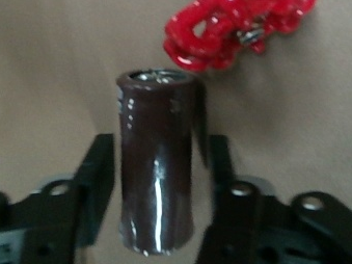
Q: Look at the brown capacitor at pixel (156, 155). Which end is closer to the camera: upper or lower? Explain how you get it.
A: Ends: upper (159, 69); lower (153, 254)
Axis, lower to upper (right, down, forward): x=0.03, y=-0.93, z=-0.35
Result: Upper
